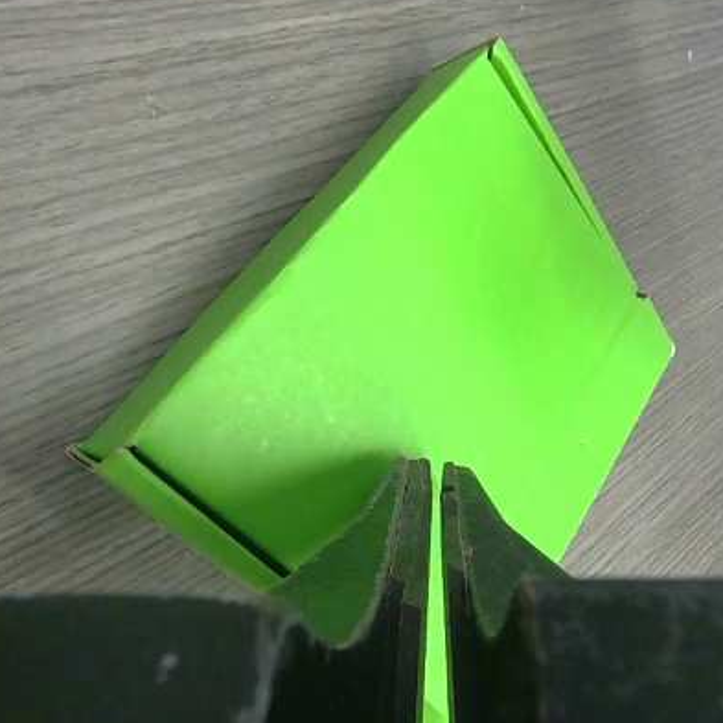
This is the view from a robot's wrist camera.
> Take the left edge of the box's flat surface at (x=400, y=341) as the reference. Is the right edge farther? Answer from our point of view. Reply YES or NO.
YES
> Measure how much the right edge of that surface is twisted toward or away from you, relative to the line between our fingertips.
39 deg away from me
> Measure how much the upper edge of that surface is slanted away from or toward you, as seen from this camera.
3 deg away from me
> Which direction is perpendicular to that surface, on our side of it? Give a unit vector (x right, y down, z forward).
(0.54, -0.02, -0.84)
